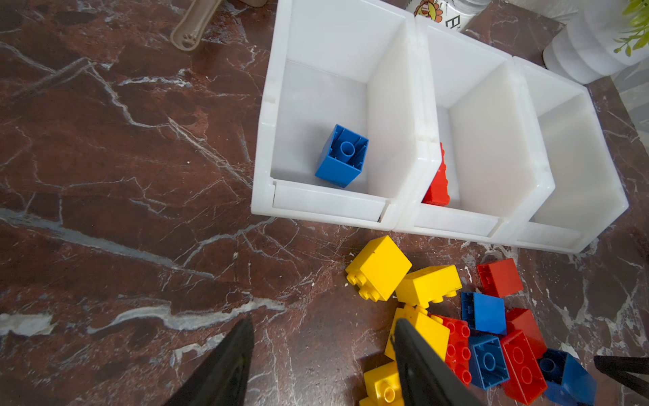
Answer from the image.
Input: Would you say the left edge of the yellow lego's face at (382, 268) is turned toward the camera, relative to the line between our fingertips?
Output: yes
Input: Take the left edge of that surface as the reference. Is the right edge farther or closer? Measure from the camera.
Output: farther
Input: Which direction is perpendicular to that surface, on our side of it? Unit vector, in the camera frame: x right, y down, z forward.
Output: x=0.30, y=-0.28, z=-0.91
